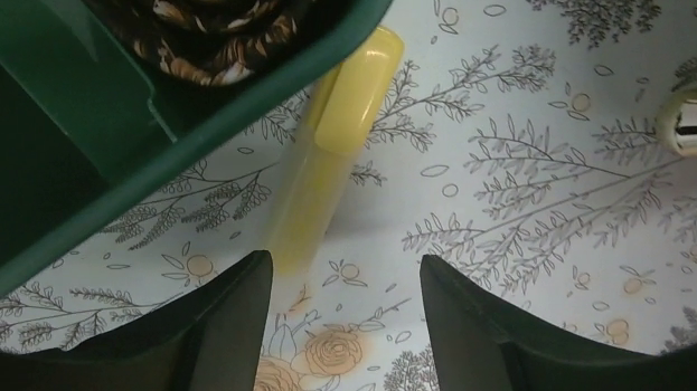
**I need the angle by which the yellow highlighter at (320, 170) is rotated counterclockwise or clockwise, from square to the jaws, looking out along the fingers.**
clockwise by 23°

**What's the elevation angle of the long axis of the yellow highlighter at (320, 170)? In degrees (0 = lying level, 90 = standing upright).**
5°

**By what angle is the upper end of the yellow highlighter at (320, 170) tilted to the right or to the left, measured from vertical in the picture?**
to the right by 21°

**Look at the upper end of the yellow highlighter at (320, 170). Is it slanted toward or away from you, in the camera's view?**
toward me

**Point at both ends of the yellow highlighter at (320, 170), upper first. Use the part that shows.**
(377, 24) and (266, 310)

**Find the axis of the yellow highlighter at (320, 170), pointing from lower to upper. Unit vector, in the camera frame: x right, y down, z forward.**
x=0.37, y=-0.86, z=-0.36

